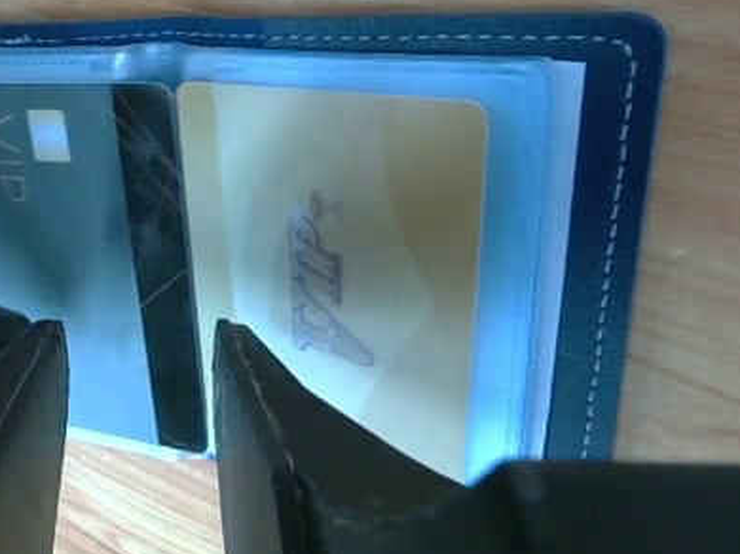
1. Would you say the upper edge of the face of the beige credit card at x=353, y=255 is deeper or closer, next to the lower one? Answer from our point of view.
Closer.
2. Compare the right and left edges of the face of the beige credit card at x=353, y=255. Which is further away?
The left edge.
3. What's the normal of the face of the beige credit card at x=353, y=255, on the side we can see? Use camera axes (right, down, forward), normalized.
[-0.35, 0.43, -0.83]
